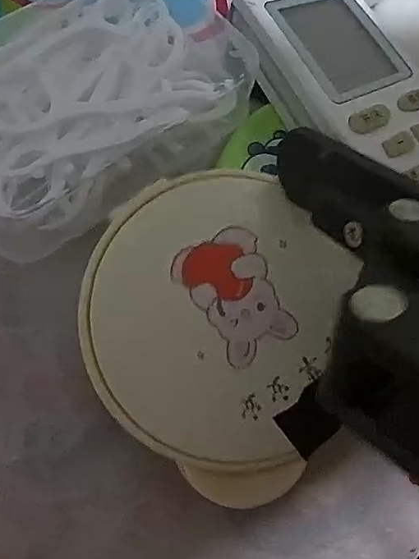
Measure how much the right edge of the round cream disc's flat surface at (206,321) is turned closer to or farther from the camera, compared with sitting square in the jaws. 0°
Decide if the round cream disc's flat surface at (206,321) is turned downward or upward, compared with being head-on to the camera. upward
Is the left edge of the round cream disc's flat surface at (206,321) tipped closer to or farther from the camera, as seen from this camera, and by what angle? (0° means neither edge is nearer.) 7° closer to the camera
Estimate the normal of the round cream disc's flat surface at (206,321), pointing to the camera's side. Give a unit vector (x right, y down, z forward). (0.13, -0.28, -0.95)
